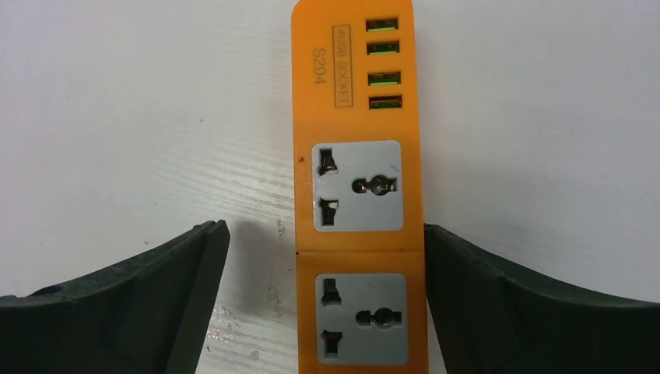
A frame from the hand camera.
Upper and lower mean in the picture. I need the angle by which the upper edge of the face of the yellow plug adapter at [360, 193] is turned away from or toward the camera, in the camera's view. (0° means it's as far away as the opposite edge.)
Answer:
2 deg away.
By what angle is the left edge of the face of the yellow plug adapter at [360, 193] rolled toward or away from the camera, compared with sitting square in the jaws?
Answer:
6 deg away.
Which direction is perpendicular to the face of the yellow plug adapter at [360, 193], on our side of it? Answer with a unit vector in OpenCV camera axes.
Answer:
x=-0.09, y=-0.05, z=-0.99
